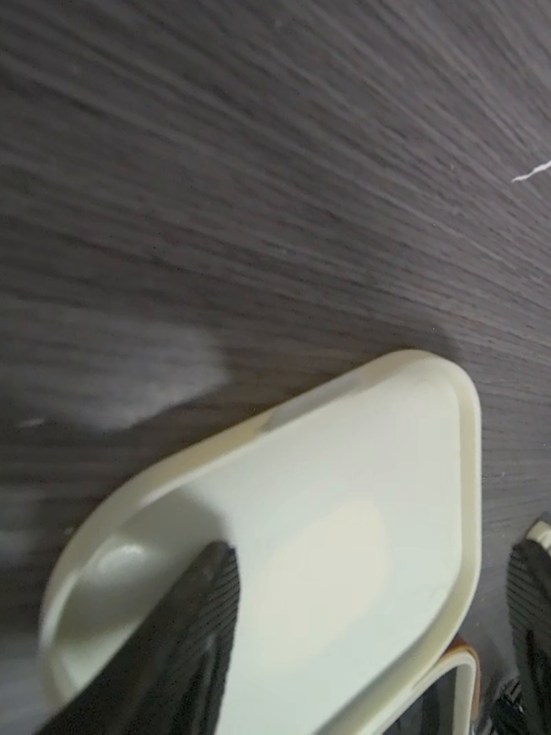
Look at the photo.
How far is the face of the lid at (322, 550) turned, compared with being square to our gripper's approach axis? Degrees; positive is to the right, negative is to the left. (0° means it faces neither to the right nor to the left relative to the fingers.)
35

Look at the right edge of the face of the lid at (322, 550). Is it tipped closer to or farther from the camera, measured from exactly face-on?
farther from the camera

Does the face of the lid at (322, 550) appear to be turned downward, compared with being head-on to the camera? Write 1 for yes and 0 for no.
1

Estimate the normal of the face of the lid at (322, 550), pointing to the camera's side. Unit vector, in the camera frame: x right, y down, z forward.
x=0.43, y=0.40, z=-0.81

